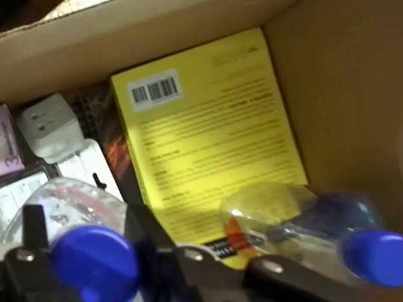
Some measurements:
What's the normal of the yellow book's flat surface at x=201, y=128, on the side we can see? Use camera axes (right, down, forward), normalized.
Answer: (0.31, -0.03, -0.95)
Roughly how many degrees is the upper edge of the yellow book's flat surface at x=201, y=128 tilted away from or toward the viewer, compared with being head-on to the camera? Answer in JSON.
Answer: {"direction": "away", "degrees": 4}
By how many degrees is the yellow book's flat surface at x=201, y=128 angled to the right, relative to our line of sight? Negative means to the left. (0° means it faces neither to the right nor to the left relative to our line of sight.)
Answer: 18
